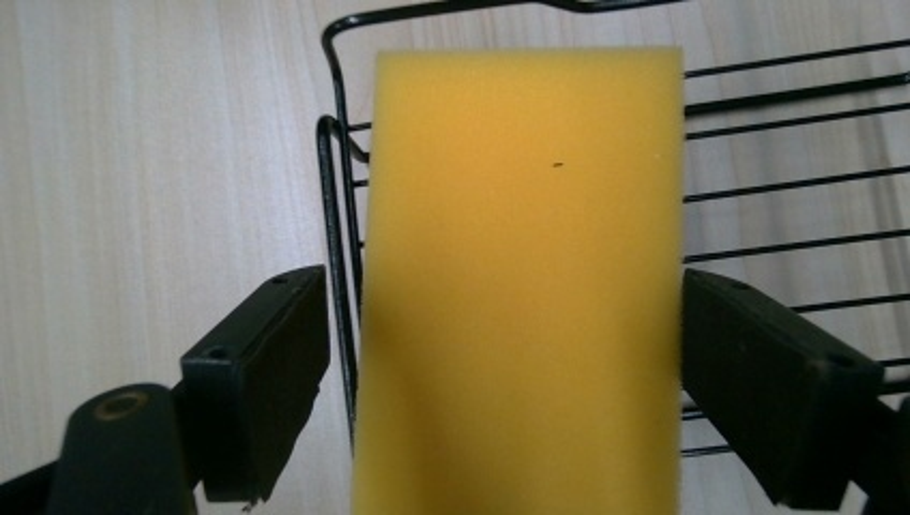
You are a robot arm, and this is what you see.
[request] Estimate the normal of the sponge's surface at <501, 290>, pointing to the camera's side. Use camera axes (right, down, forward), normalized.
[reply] [-0.05, -0.08, -1.00]
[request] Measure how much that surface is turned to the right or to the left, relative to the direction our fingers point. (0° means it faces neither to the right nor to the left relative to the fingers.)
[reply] To the left by 4 degrees.
